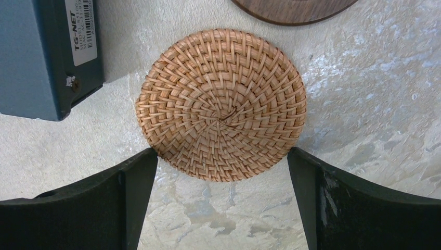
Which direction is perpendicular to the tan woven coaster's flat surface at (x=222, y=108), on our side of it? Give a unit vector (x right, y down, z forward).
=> x=-0.04, y=0.43, z=-0.90
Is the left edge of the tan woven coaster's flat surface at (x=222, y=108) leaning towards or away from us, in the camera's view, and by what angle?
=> away from us by 2°
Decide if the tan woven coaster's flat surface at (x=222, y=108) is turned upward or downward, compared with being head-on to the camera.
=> downward
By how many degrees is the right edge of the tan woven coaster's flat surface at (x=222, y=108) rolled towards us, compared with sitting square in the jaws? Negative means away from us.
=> 1
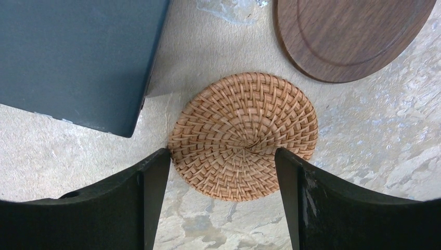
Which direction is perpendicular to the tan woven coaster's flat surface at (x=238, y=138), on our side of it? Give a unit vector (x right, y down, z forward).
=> x=0.08, y=0.44, z=-0.90
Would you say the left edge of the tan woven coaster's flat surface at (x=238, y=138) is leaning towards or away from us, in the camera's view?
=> towards us
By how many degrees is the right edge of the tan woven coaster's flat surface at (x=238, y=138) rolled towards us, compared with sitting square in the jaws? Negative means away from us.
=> -6
